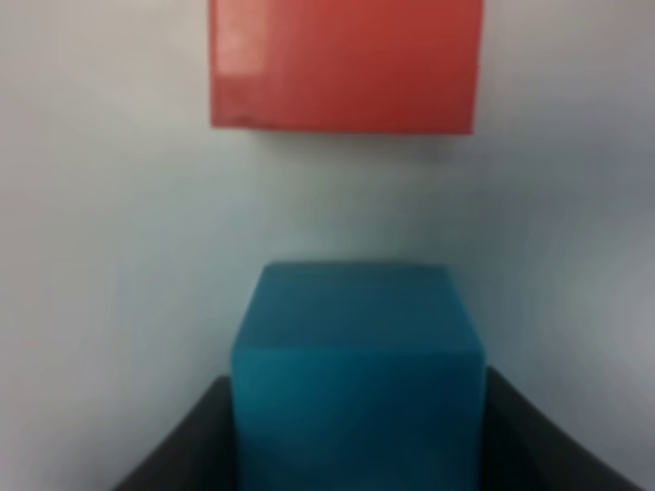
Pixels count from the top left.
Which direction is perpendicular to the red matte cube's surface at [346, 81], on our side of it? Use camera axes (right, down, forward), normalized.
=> [0.09, 0.17, -0.98]
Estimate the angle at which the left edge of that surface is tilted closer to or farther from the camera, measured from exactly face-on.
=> 7 degrees closer.
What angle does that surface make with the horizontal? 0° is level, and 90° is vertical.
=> 2 degrees.
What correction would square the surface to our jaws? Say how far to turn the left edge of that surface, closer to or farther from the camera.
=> Turn it 5 degrees farther from the camera.
